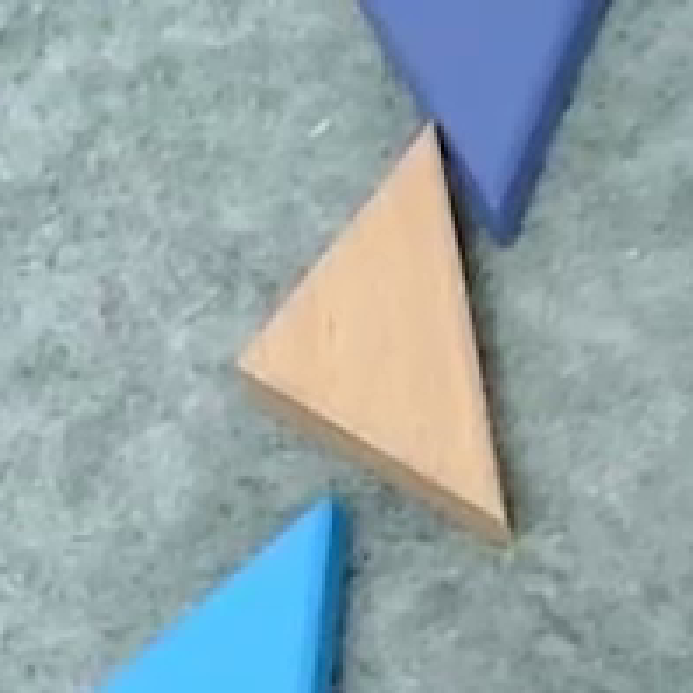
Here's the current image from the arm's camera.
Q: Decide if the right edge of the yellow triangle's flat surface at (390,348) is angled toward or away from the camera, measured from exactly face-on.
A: Toward.
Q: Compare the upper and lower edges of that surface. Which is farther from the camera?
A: Upper.
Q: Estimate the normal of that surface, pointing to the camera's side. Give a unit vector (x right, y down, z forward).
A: (-0.29, -0.50, -0.82)
